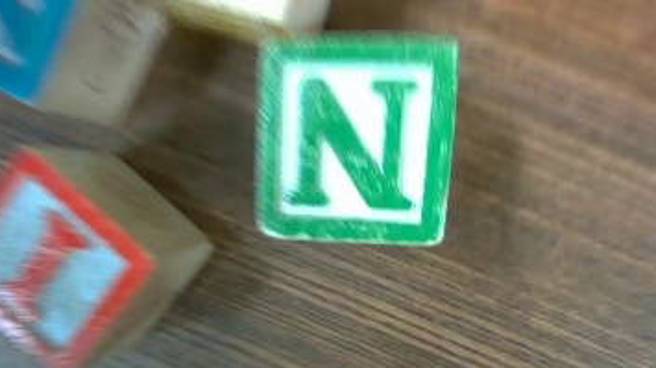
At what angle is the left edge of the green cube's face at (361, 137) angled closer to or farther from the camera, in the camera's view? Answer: 6 deg farther from the camera
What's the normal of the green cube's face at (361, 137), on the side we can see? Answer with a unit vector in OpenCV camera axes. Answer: x=-0.16, y=0.00, z=-0.99
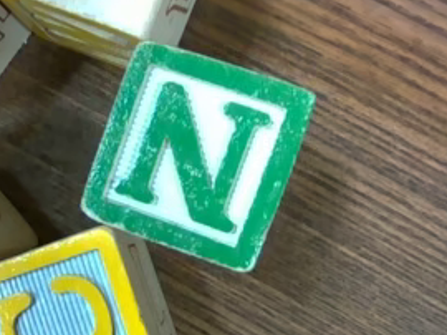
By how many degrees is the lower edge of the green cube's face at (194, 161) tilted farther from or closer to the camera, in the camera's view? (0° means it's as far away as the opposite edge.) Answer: 5 deg closer to the camera
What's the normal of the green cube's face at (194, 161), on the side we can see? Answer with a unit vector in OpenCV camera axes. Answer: x=0.00, y=-0.08, z=-1.00
